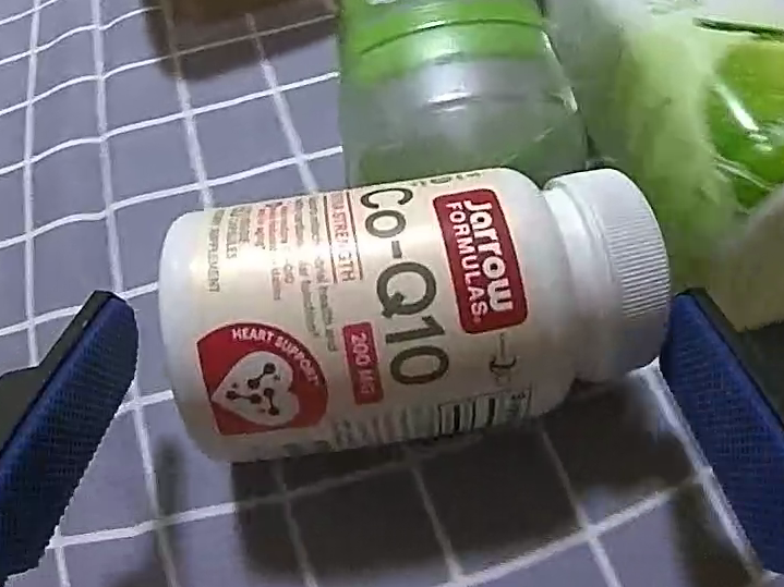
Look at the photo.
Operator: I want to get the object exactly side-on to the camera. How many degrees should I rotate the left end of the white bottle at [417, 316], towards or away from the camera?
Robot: Turn it away from the camera by 8 degrees.
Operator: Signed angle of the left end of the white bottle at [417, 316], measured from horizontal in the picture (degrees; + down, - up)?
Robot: 10
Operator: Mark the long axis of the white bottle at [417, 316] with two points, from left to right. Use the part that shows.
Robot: [163, 350] and [667, 262]
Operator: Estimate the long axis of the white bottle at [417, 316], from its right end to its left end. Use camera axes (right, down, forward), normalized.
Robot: (-0.98, 0.16, -0.09)
